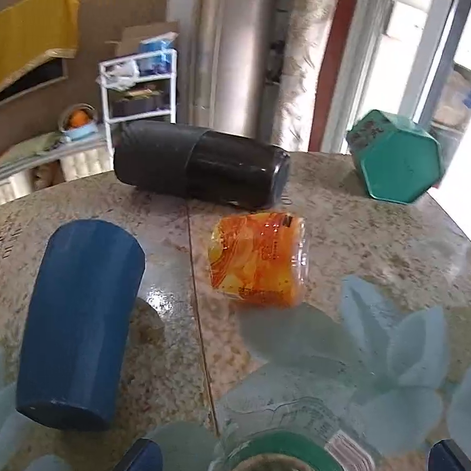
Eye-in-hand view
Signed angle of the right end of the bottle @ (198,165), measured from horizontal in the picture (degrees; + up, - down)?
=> -13
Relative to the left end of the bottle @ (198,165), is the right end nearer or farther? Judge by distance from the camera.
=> nearer
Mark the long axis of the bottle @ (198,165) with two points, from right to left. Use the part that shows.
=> (284,188) and (111,149)
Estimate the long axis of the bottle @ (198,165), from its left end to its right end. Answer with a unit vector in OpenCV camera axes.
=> (0.93, 0.31, -0.19)
